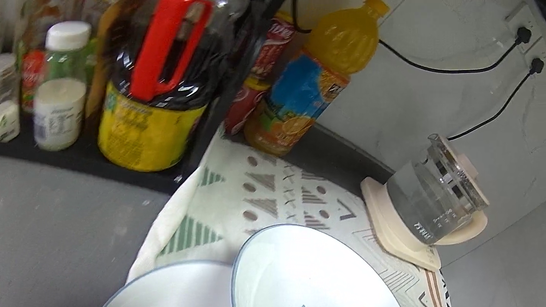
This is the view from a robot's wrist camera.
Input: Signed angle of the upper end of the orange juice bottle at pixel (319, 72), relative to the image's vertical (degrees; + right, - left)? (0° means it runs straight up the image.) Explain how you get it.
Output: Ends: upper (382, 1); lower (258, 150)
Result: 40
